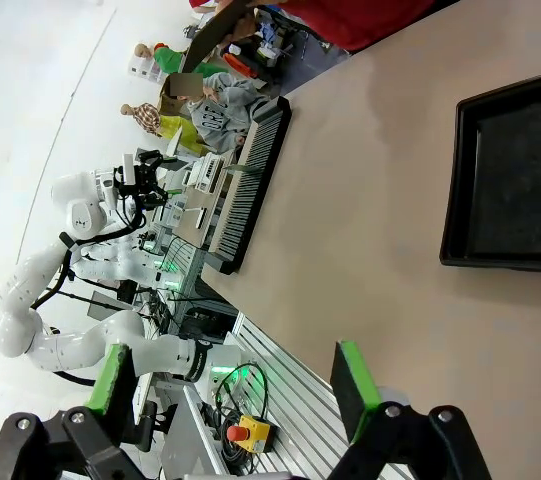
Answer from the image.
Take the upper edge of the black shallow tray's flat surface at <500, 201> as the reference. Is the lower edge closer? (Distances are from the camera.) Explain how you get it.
Normal (right, down, forward): x=-0.88, y=-0.32, z=-0.35
Result: yes
